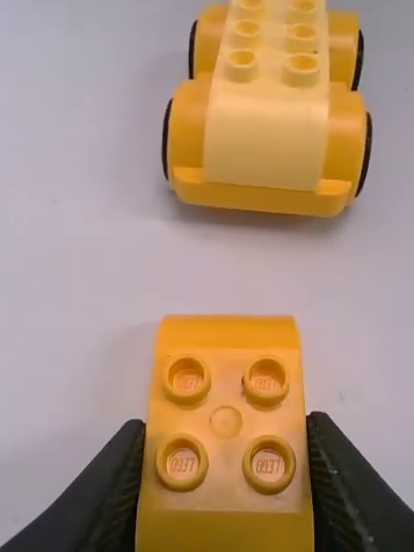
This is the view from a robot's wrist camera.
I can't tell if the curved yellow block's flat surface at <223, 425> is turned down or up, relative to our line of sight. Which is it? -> up
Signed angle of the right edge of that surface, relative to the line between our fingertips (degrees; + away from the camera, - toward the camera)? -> -1
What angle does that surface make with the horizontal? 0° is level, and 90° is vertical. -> 2°
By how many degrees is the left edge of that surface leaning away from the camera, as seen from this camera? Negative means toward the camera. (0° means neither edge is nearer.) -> 2
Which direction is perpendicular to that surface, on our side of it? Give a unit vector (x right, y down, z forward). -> [-0.06, -0.55, -0.83]
